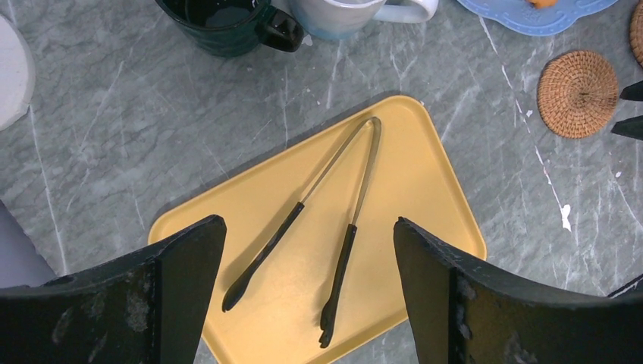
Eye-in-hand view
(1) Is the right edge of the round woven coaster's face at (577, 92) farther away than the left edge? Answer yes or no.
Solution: Yes
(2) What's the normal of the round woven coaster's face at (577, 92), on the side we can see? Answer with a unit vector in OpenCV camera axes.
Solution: (0.15, 0.08, -0.99)
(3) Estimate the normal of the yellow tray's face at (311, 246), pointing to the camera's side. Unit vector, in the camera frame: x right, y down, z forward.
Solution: (0.15, 0.10, -0.98)
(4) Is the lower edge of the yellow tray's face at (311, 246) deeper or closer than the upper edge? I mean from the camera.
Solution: Deeper
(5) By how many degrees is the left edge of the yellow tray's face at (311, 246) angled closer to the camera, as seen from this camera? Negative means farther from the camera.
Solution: 7
